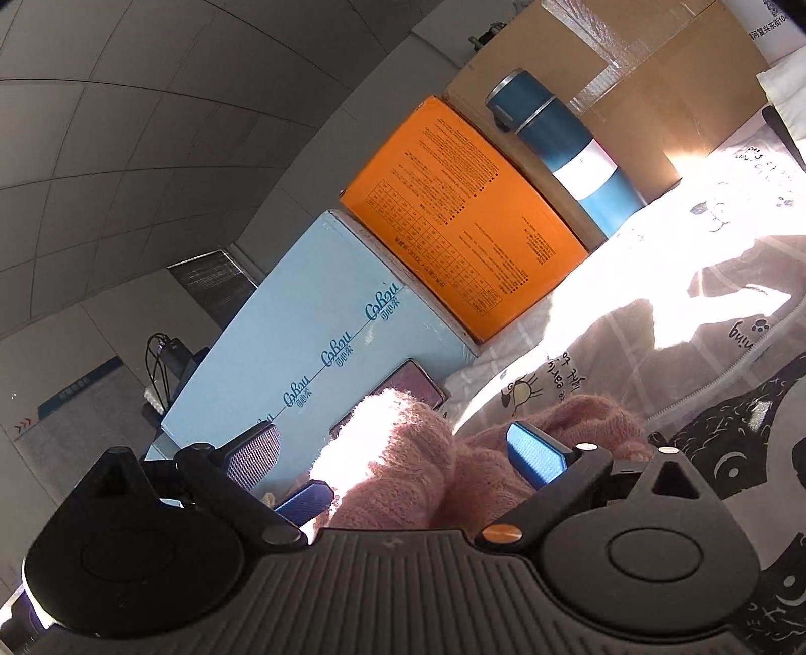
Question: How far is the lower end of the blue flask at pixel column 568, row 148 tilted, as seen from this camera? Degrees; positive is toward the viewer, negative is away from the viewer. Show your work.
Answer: Ends: lower column 628, row 222; upper column 501, row 81
Axis, upper to lower (right, down, forward): (0.71, 0.69, 0.13)
Result: -6

